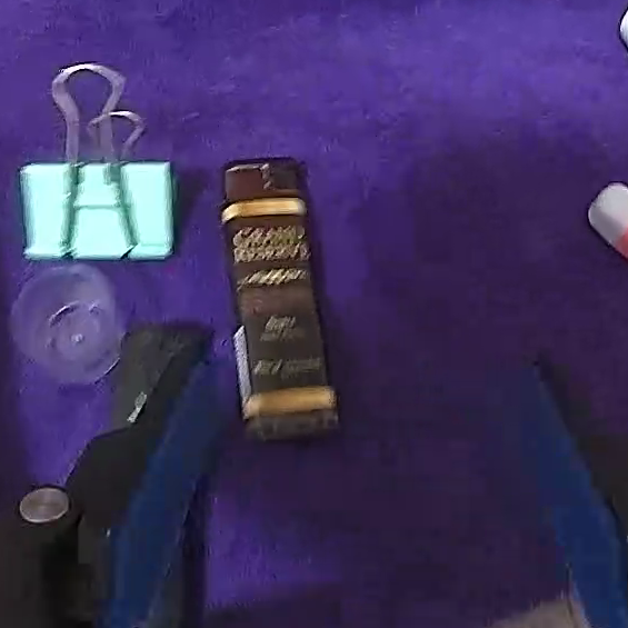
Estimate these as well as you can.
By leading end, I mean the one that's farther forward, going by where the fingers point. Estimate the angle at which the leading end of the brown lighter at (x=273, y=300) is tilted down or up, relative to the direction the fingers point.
up by 44 degrees

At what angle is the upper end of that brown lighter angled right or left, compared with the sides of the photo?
left by 8 degrees

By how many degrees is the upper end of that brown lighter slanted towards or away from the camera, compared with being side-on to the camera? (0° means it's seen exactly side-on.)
away by 24 degrees

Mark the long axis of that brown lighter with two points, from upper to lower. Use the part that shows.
(x=256, y=160) and (x=293, y=440)

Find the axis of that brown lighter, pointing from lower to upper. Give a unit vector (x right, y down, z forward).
(-0.15, -0.92, 0.37)

